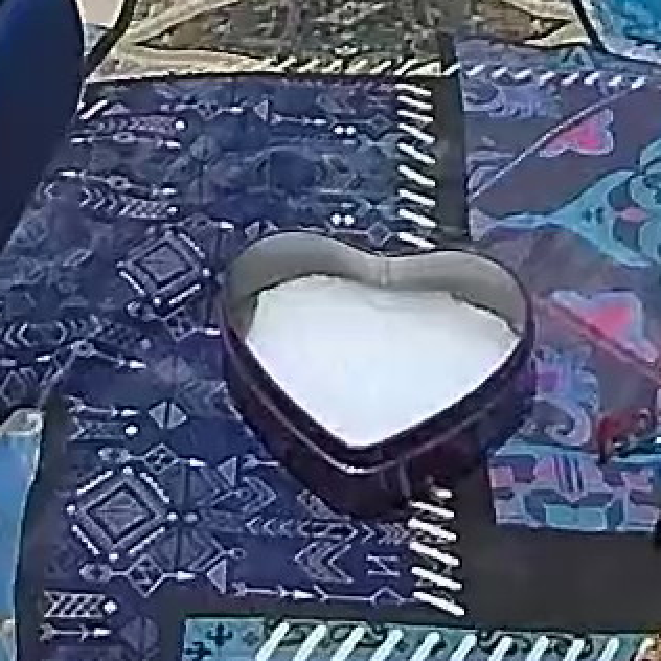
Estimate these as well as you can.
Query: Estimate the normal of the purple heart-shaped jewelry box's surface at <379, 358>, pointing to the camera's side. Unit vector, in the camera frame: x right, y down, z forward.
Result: [0.06, -0.72, -0.69]
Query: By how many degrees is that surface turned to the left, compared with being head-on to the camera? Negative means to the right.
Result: -6
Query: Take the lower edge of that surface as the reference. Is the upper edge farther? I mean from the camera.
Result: yes
